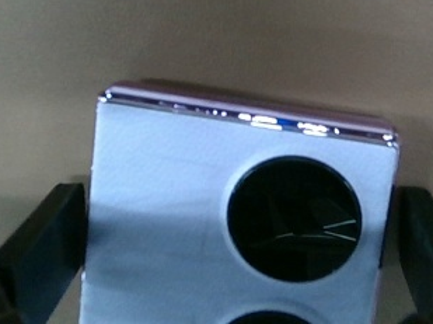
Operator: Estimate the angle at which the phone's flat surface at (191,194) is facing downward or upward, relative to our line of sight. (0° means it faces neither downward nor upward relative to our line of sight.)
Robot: 26 degrees down
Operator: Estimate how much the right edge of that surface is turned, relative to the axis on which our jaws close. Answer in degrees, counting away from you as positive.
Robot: -5
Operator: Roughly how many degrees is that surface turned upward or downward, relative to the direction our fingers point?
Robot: 0 degrees
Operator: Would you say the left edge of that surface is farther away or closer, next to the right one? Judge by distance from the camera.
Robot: farther away
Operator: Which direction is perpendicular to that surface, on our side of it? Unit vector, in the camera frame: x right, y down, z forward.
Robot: (-0.19, 0.37, -0.91)
